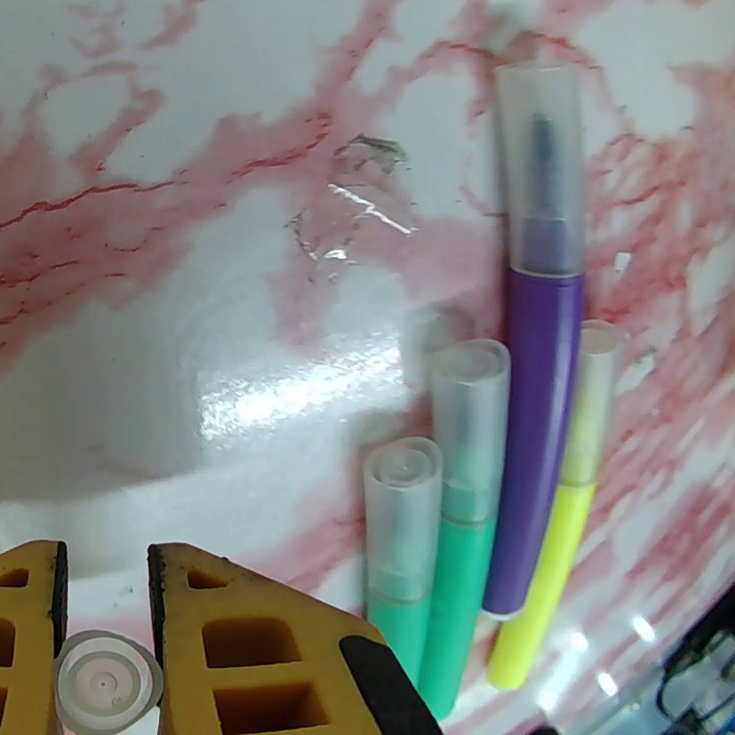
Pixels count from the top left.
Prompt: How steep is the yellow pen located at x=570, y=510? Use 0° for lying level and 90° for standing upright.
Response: 1 deg

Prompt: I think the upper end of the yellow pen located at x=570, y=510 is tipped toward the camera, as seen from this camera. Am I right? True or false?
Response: true

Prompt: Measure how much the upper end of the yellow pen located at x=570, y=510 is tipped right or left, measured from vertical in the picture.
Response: 15 deg right

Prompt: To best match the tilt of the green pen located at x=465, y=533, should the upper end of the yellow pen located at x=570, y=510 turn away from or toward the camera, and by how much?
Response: 0 deg

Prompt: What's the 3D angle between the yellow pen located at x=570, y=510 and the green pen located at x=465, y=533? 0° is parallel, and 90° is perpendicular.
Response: 3 deg

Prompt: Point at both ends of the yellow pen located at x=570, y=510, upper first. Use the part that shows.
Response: x=604, y=321 and x=505, y=688

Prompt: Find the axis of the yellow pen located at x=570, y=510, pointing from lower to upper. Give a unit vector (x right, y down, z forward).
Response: [-0.06, -0.86, -0.50]

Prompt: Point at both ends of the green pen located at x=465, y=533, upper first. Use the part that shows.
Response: x=472, y=340 and x=432, y=719

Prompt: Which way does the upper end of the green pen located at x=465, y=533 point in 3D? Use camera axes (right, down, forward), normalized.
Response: [-0.10, -0.87, -0.48]

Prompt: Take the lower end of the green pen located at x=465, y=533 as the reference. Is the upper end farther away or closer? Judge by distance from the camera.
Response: closer

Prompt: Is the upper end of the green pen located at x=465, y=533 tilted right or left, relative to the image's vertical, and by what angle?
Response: 6 deg right

